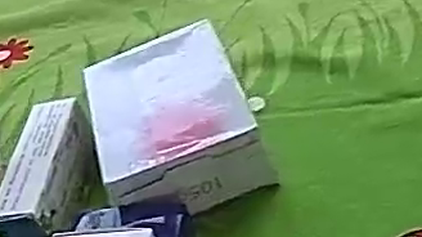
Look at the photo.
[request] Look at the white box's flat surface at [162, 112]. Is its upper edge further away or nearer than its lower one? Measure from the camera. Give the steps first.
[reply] Normal (right, down, forward): (-0.28, -0.73, -0.63)
Result: Further away
